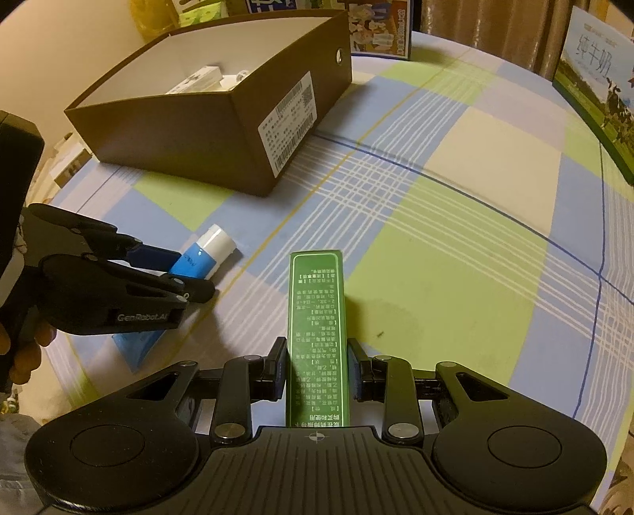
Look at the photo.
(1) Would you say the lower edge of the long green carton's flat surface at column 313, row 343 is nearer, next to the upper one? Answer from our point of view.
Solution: Yes.
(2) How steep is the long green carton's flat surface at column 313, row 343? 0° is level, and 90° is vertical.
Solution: 3 deg.
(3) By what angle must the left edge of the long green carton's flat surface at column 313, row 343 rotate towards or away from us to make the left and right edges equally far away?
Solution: Turn it towards us by 4 deg.
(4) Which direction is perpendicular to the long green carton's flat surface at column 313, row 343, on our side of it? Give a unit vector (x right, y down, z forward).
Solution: [-0.06, -0.53, -0.85]
